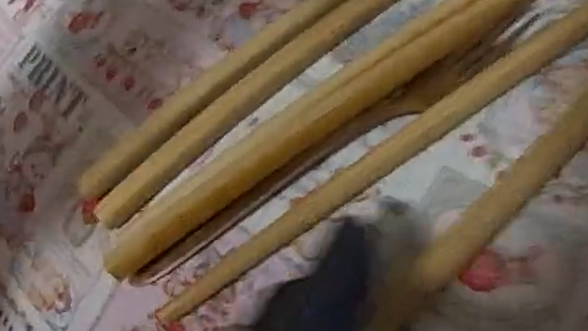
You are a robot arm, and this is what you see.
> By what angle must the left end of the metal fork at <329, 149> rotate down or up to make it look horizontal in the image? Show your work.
Ends: left <131, 284>; right <535, 18>
Result: Turn it up by 33°
